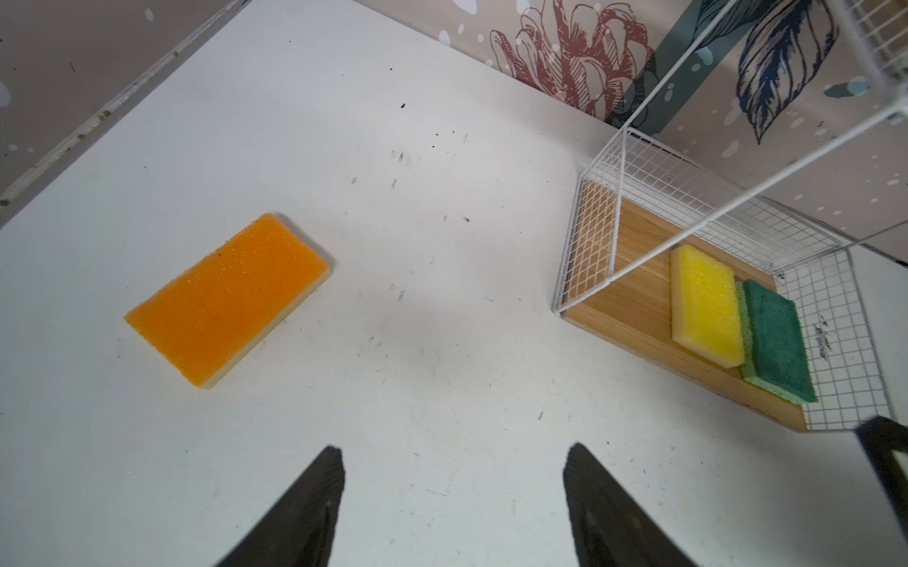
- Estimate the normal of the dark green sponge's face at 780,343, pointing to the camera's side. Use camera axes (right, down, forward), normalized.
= x=0.27, y=-0.42, z=-0.86
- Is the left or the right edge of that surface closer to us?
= left
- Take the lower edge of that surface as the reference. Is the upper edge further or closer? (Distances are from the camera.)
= further
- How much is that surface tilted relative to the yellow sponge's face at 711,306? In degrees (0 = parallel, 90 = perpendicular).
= 1°
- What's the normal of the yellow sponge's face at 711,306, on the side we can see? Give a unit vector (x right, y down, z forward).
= x=0.28, y=-0.41, z=-0.87
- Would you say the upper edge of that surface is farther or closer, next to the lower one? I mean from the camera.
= farther
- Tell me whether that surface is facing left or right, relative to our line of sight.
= right
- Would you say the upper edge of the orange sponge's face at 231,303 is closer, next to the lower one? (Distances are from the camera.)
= no
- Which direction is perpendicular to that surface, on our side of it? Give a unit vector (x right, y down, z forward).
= x=0.33, y=-0.36, z=-0.87
